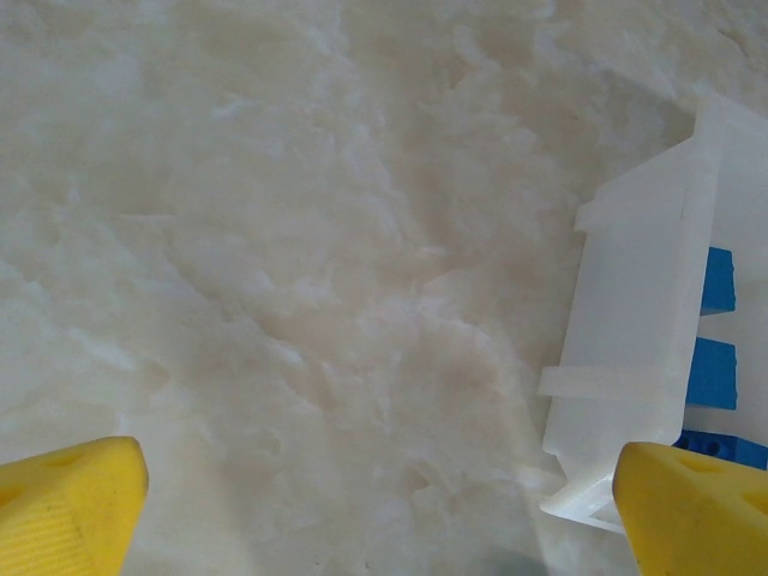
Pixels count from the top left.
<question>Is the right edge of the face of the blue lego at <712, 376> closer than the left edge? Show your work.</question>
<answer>Normal (right, down, forward): x=0.26, y=-0.17, z=-0.95
Result: nope</answer>
